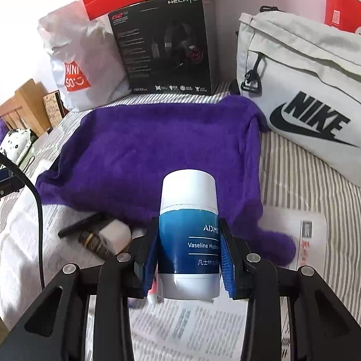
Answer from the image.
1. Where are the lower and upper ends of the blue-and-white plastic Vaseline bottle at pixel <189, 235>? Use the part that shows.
<189, 300> and <188, 169>
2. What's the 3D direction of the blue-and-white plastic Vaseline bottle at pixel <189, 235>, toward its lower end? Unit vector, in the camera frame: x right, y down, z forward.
(-0.02, 0.88, -0.47)
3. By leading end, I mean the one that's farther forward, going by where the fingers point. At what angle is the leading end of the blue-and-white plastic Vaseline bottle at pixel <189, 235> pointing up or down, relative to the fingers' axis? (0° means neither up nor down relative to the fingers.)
Up by 46 degrees
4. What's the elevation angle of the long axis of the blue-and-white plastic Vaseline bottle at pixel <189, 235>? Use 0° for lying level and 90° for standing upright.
8 degrees
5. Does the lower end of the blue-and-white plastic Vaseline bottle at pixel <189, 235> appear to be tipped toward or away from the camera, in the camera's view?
Toward
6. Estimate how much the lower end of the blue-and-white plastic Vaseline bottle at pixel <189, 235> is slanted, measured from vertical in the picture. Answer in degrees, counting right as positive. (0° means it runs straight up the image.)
0
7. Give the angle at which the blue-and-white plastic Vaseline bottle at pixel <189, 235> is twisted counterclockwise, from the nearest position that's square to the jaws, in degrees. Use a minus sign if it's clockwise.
0
